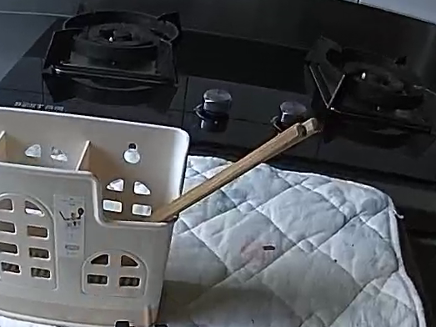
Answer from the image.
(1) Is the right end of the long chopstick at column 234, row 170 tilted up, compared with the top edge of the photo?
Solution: yes
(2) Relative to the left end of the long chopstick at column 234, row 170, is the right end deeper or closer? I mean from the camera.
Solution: closer
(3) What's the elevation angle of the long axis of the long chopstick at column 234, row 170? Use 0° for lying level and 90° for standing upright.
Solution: 52 degrees
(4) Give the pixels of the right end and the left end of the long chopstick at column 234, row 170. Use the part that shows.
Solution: column 318, row 120 and column 150, row 221
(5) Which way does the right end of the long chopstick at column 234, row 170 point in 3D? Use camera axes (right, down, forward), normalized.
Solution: x=0.63, y=-0.40, z=-0.66
